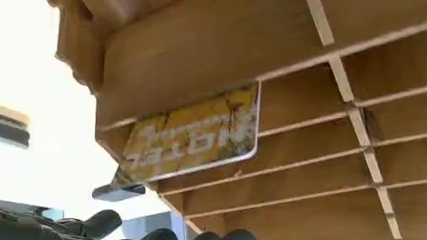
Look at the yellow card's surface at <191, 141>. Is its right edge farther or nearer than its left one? nearer
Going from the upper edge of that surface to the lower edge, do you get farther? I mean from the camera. no
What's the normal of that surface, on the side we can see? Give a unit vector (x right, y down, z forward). x=-0.42, y=-0.73, z=-0.54
